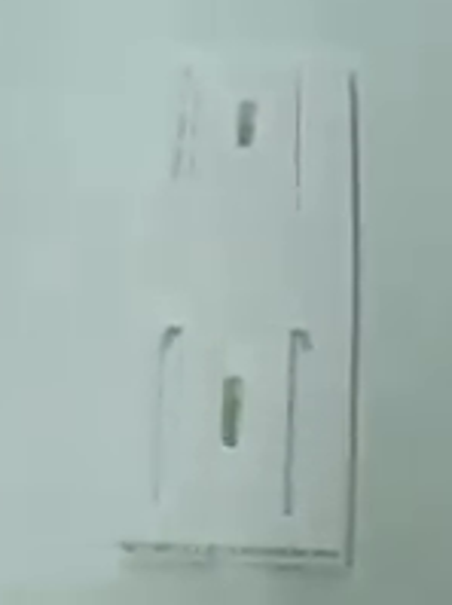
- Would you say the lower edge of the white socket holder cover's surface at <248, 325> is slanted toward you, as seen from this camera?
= Yes
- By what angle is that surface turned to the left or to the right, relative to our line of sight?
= 3° left
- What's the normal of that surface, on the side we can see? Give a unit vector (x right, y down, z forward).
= [-0.08, -0.33, -0.94]
